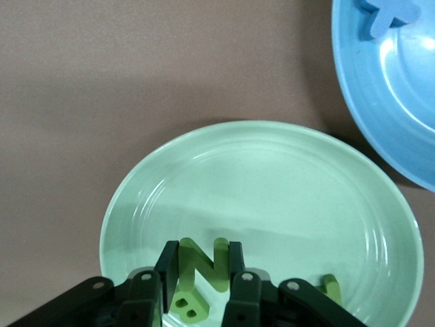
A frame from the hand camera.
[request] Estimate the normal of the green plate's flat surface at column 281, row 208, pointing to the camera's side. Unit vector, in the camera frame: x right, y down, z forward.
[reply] x=-0.12, y=0.30, z=-0.94
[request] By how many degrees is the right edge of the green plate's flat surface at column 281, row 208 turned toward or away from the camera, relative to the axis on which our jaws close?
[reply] toward by 7 degrees
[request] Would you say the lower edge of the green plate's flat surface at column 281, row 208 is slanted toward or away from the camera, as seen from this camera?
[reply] away
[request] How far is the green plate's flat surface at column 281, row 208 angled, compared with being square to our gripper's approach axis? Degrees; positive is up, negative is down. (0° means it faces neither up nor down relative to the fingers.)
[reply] -13
